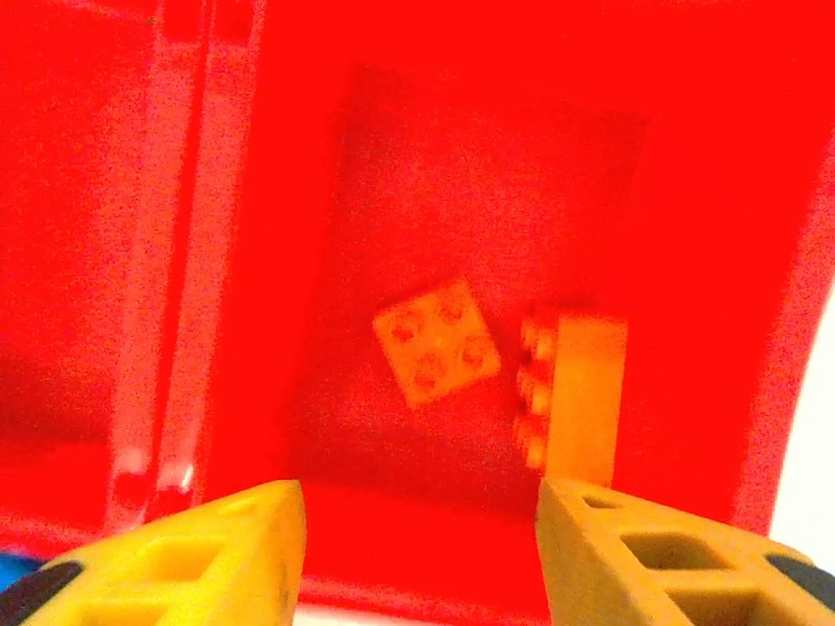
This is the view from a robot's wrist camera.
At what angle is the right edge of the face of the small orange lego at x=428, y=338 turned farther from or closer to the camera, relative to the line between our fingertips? 0 degrees
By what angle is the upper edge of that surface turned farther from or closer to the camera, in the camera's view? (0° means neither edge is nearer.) 8 degrees closer to the camera
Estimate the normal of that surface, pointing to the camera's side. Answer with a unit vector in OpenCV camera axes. [0.00, 0.09, -1.00]
